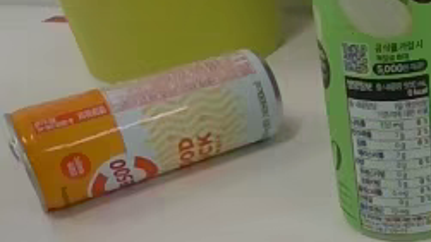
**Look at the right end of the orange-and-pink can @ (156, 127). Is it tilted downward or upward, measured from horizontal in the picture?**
upward

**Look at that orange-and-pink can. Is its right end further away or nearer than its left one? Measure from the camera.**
further away

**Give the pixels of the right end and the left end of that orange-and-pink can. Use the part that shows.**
(277, 85) and (23, 173)

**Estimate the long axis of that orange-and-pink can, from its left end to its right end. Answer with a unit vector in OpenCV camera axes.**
(0.91, -0.34, 0.25)

